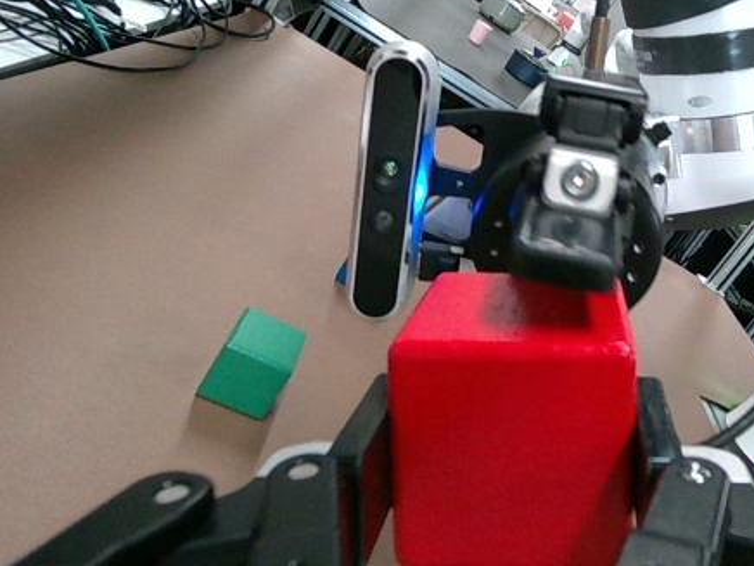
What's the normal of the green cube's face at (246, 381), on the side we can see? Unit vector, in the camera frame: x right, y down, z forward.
[-0.08, 0.44, -0.89]
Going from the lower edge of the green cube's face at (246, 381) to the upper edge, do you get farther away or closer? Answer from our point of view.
closer
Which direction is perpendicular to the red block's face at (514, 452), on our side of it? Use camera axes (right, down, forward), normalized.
[-0.28, 0.26, -0.92]
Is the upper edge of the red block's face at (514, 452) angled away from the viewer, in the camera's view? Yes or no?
no
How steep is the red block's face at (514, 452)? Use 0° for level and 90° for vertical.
84°
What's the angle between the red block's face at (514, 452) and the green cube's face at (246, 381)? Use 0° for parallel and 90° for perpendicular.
16°
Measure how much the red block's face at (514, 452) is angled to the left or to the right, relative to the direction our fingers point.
1° to the left
